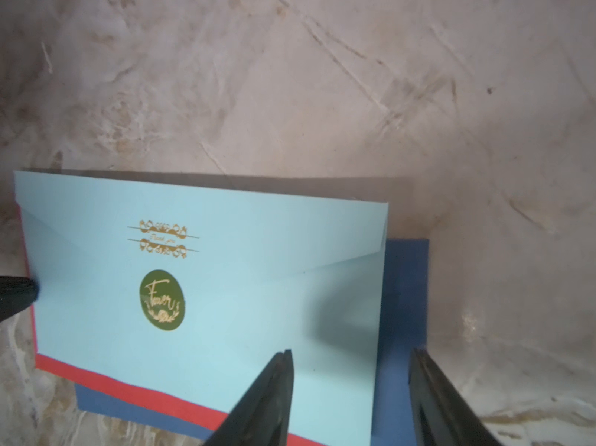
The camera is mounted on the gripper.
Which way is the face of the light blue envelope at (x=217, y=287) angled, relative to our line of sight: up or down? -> down
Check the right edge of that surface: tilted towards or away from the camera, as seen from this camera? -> towards
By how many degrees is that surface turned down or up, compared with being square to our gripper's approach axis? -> up by 19 degrees
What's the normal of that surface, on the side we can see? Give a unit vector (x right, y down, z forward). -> (-0.40, 0.13, -0.91)
